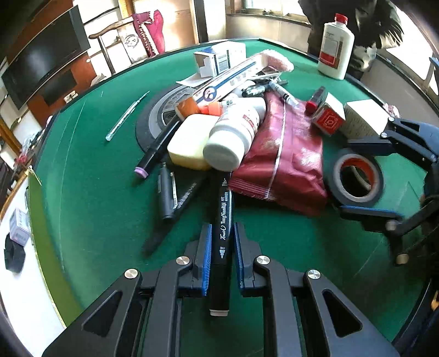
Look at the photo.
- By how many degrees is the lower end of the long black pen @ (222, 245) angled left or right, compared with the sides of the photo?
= 3° left
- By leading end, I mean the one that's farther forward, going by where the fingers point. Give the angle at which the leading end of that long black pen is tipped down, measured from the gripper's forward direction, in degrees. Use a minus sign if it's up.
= -45
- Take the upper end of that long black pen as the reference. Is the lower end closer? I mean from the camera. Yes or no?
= Yes
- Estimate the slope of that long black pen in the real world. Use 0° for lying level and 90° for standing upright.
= 0°
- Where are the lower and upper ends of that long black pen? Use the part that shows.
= (218, 316) and (226, 172)
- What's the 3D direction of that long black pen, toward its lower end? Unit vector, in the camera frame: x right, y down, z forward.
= (-0.06, 0.84, -0.53)
